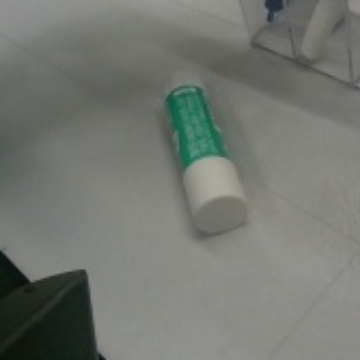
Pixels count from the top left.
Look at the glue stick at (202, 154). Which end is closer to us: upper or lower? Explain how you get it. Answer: Ends: lower (226, 230); upper (176, 72)
Axis, upper to lower (right, down, forward): (0.18, 0.71, -0.68)
Result: Lower.
